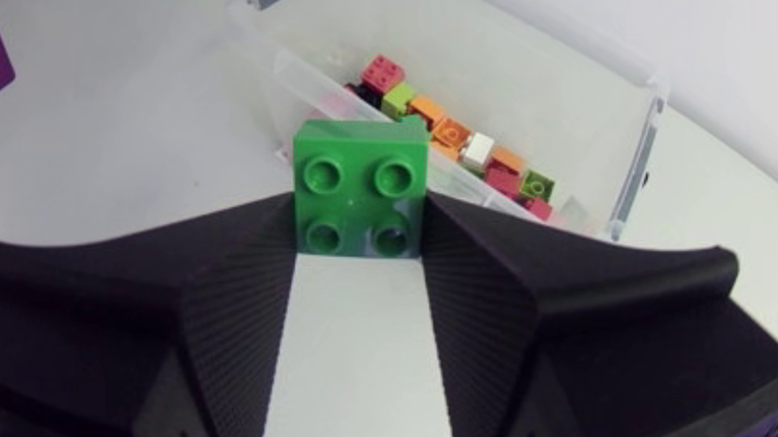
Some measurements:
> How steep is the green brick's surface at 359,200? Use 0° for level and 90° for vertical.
47°
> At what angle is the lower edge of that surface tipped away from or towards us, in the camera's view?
18° away from us
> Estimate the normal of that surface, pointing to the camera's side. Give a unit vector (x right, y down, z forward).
x=0.04, y=0.36, z=-0.93
